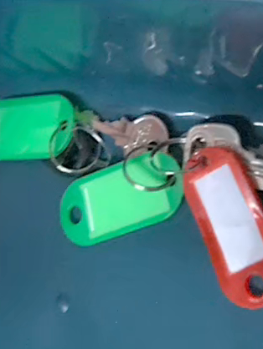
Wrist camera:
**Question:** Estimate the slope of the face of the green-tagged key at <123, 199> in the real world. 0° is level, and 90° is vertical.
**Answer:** 9 degrees

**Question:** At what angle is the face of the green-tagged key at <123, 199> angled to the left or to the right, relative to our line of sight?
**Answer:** 22 degrees left

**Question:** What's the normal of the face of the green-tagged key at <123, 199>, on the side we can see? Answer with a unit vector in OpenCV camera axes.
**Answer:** x=-0.37, y=-0.04, z=-0.93

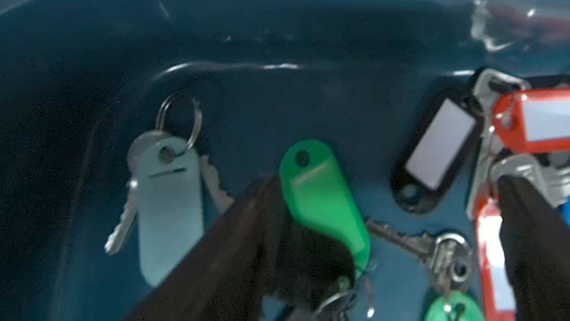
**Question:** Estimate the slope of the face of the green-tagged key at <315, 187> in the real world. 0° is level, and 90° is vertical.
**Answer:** 5 degrees

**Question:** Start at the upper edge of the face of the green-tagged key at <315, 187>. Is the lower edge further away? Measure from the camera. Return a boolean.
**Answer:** true

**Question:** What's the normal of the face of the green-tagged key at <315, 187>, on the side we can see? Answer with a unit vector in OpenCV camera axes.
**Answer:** x=-0.31, y=0.08, z=-0.95

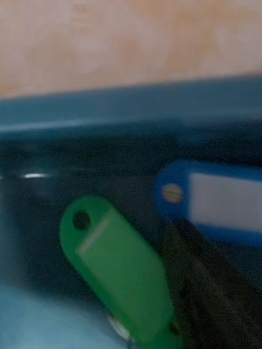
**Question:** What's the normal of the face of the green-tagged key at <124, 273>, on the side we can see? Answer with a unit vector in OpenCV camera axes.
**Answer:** x=0.07, y=0.05, z=-1.00

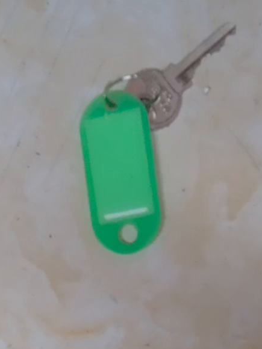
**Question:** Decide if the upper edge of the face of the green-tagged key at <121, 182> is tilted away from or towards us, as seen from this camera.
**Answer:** away

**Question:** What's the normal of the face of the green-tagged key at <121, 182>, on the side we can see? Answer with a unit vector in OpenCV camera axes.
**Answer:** x=0.04, y=-0.35, z=-0.94

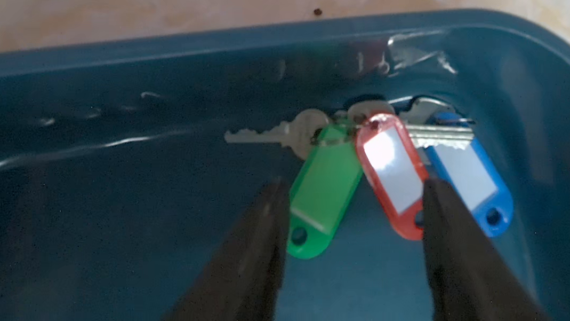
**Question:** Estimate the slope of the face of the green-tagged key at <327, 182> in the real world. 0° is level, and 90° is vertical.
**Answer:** 0 degrees

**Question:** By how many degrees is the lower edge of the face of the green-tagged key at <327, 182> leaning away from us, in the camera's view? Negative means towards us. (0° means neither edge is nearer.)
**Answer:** 5

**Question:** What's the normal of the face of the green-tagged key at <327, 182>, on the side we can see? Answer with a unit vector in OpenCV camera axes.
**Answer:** x=-0.02, y=0.03, z=-1.00

